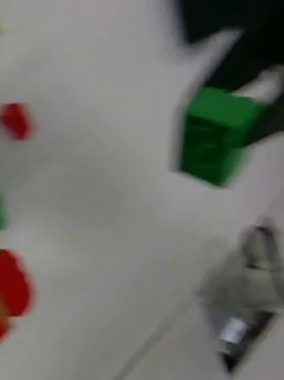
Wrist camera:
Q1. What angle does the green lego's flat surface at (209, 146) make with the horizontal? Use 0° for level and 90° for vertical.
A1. 82 deg

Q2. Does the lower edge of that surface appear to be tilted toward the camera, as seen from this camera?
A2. no

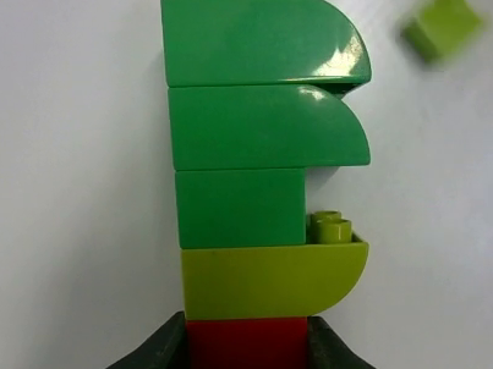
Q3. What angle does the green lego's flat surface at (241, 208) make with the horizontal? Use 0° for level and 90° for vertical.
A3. 3 deg

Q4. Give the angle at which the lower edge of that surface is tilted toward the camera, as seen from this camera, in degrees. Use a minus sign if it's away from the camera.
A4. -10

